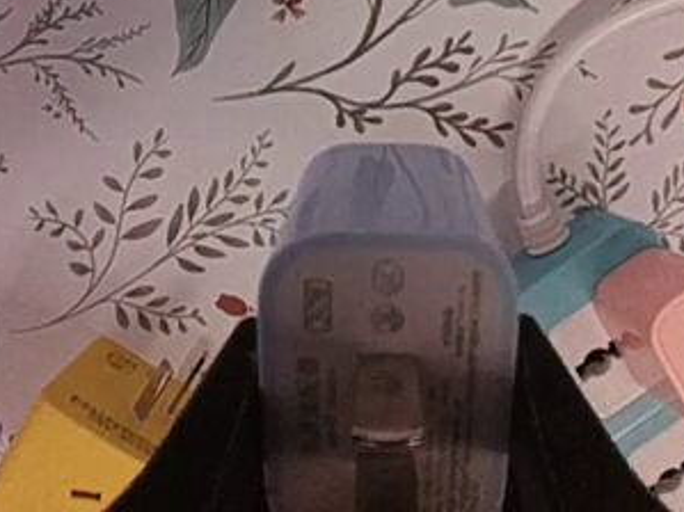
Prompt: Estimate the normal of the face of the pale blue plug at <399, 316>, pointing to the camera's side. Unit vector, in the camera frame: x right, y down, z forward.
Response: [-0.04, 0.31, -0.95]

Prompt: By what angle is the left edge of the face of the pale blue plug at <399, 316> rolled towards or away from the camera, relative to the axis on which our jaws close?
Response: Towards by 1°.

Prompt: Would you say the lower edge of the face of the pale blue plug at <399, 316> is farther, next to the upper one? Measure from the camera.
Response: Yes.

